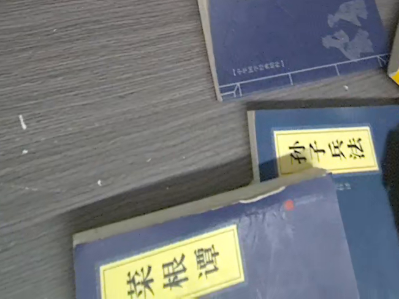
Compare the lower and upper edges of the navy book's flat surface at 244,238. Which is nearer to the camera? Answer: Upper.
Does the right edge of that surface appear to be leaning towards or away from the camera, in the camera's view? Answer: Away.
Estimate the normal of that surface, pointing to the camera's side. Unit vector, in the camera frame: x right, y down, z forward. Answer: (0.27, 0.15, -0.95)
